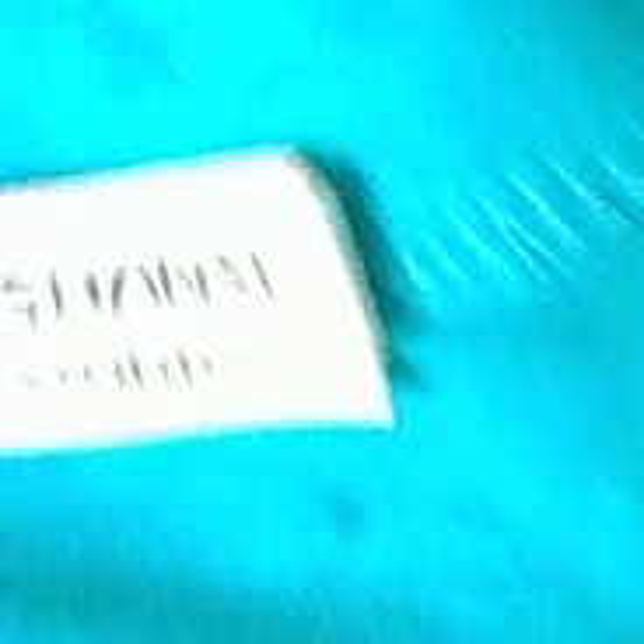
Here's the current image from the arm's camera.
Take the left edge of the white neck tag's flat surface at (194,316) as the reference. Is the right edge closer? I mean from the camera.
Yep

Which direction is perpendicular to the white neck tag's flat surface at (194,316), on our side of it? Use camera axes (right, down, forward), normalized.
x=-0.69, y=0.05, z=-0.72

